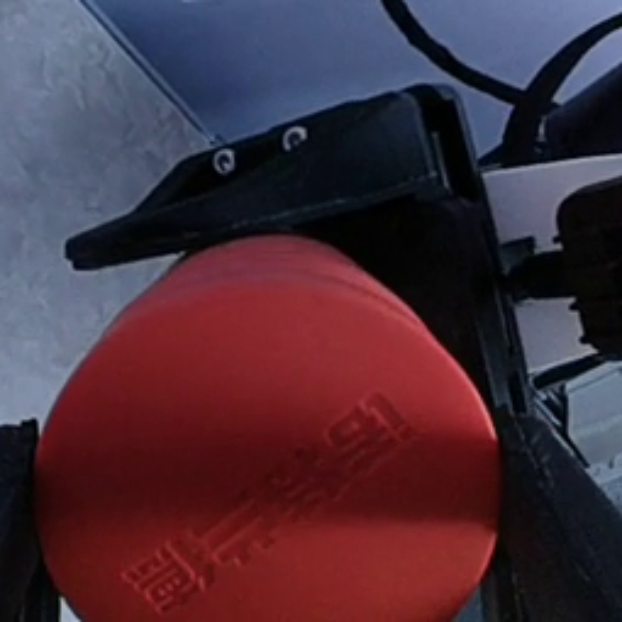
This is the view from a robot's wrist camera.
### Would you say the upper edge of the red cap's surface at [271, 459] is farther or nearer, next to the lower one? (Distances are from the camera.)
nearer

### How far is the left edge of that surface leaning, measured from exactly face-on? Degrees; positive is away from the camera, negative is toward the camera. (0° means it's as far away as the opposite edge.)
0

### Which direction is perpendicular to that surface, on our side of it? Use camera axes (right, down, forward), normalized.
x=0.05, y=0.09, z=-0.99

